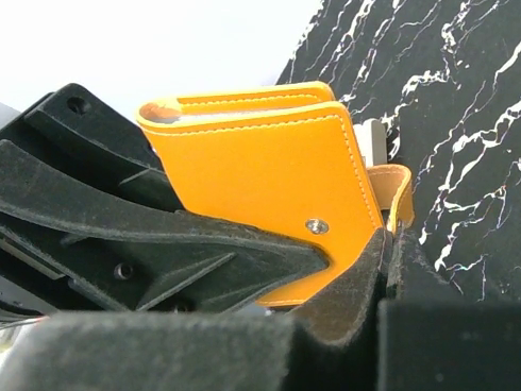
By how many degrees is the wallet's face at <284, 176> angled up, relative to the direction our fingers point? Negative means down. 9
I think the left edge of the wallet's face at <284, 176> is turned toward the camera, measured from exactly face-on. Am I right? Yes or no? no
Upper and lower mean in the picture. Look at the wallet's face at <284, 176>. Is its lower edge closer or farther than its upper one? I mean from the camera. farther
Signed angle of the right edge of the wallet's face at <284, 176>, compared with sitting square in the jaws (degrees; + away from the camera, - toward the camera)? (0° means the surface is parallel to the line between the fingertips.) -6
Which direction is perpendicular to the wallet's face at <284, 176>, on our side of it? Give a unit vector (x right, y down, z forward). x=-0.32, y=0.67, z=-0.67
